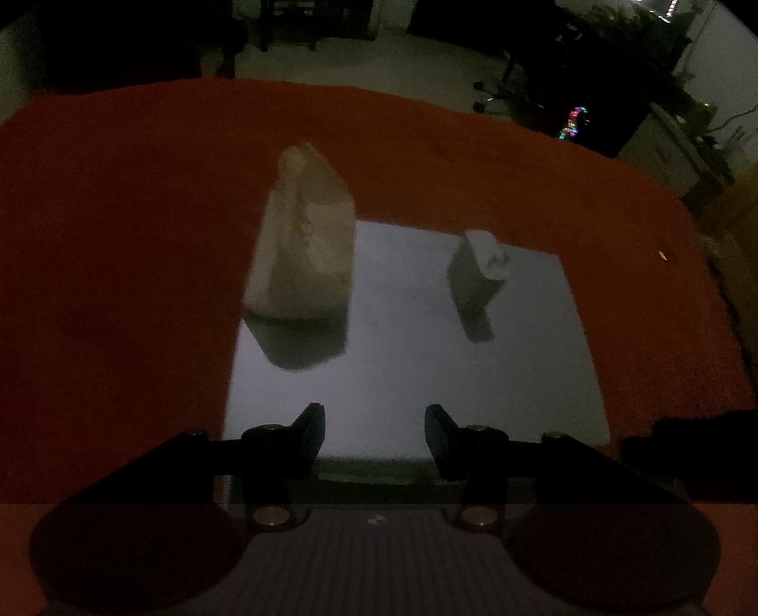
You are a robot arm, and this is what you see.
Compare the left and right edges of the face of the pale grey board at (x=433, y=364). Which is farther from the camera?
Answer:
Right.
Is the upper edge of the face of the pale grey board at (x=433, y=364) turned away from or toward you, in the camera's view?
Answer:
Away.
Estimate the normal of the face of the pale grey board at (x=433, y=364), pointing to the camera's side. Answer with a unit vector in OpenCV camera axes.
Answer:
[0.19, -0.53, -0.83]
